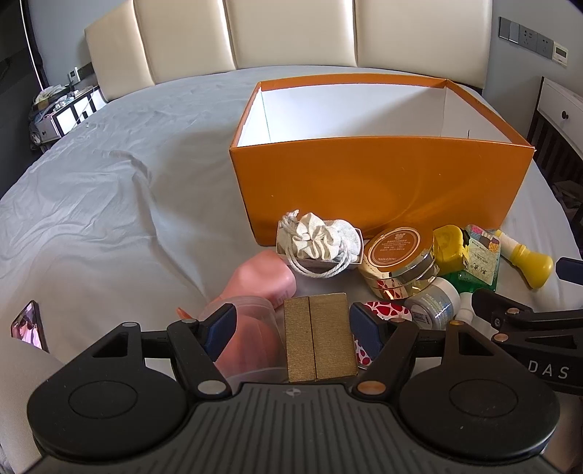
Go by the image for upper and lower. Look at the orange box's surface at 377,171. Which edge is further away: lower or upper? the lower edge
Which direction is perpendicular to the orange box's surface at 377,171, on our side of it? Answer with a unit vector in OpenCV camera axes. [-0.04, 0.75, -0.67]
